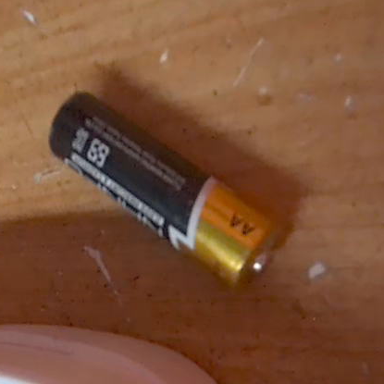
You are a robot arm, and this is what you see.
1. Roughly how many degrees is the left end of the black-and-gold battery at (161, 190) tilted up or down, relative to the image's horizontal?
up by 36°
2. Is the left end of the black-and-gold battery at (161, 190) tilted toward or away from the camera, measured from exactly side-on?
away
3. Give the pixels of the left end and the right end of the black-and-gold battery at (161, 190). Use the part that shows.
(55, 114) and (264, 265)
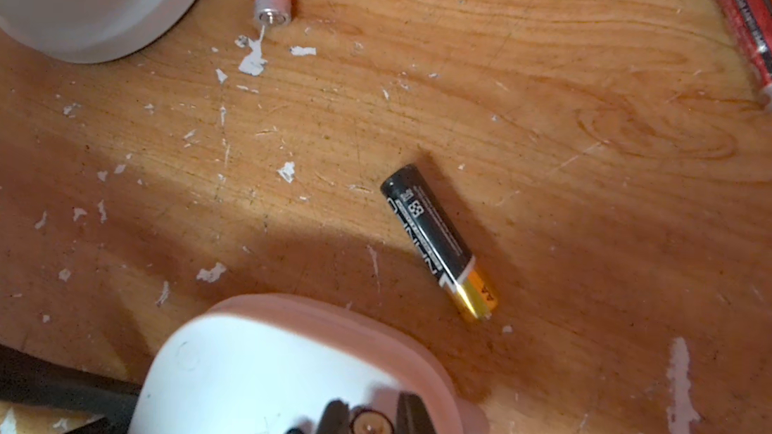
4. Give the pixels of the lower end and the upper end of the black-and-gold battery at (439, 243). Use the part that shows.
(488, 318) and (394, 173)
